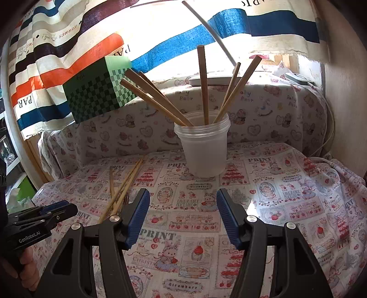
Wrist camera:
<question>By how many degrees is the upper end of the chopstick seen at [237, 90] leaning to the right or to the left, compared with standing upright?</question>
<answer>To the right by 35 deg.</answer>
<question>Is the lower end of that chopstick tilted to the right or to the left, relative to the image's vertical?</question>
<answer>To the left.</answer>
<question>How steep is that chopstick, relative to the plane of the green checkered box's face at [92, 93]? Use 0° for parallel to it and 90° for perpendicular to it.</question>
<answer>21 deg.</answer>
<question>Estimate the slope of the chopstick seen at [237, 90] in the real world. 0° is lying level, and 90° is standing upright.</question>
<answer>51 deg.</answer>
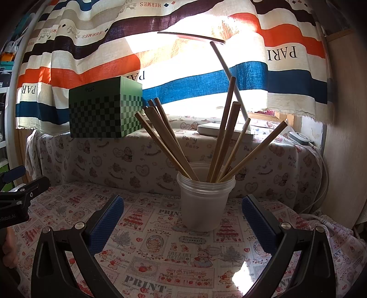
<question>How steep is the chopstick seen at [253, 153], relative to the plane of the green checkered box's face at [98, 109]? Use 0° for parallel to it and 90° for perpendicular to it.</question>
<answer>21 deg.</answer>
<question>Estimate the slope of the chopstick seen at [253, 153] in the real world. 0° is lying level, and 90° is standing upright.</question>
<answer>52 deg.</answer>
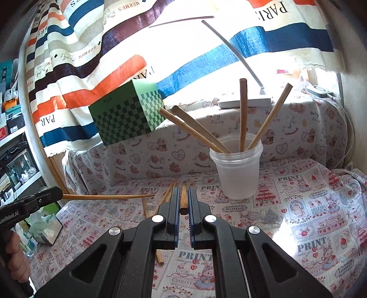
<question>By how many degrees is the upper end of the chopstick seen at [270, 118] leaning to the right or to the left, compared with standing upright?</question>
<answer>To the right by 37 deg.</answer>
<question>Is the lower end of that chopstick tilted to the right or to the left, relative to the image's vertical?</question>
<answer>To the left.</answer>
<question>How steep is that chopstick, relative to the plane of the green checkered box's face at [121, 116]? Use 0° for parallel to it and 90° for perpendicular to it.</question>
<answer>20 deg.</answer>
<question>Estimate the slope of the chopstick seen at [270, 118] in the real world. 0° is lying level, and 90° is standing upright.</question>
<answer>51 deg.</answer>
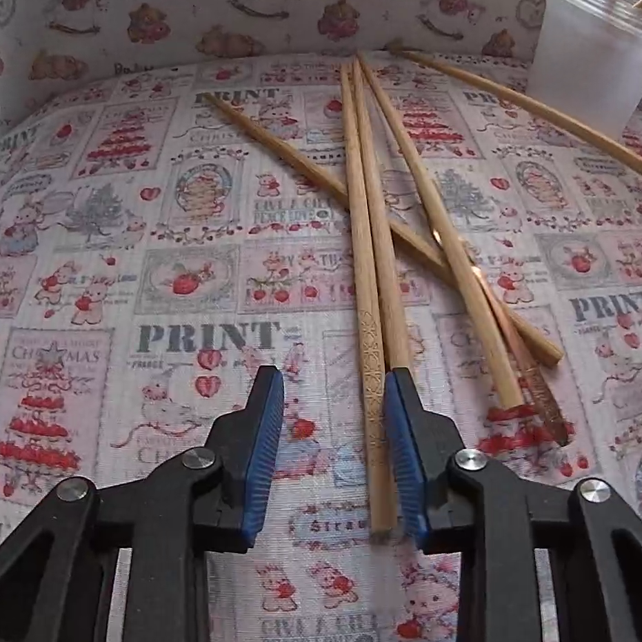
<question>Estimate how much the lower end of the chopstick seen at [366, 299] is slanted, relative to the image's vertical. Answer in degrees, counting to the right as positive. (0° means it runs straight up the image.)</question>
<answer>5</answer>
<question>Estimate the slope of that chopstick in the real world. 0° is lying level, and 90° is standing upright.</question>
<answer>1 deg.</answer>
